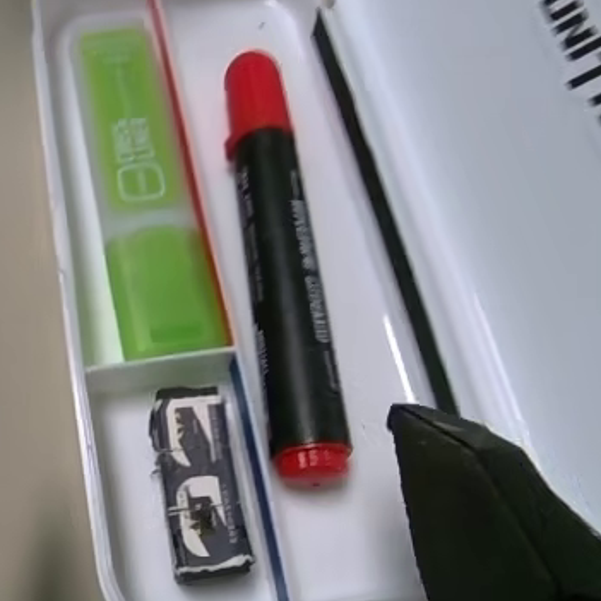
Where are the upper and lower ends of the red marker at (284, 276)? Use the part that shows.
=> (246, 52) and (319, 483)
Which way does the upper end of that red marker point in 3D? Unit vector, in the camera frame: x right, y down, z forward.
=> [-0.16, -0.88, 0.44]
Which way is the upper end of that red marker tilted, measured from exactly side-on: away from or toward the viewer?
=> Away.
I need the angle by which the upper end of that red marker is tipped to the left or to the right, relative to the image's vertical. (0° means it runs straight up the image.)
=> 10 degrees left.
